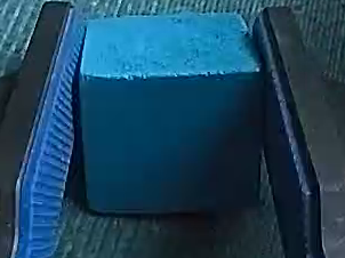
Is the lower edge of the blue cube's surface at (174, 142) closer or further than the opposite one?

further

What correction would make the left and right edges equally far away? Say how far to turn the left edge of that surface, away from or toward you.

turn it away from me by 2°

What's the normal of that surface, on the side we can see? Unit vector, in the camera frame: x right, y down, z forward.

x=0.03, y=0.52, z=-0.85

